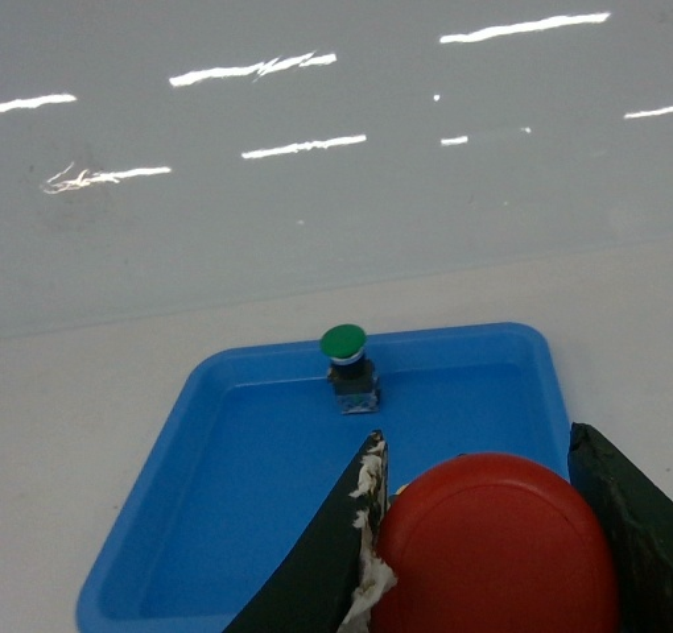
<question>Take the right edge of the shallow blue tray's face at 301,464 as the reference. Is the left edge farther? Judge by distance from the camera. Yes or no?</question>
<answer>Yes.</answer>
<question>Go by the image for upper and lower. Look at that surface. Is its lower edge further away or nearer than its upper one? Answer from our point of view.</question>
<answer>Nearer.</answer>
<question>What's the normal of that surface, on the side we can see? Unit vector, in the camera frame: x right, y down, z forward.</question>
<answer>(-0.23, -0.79, -0.57)</answer>
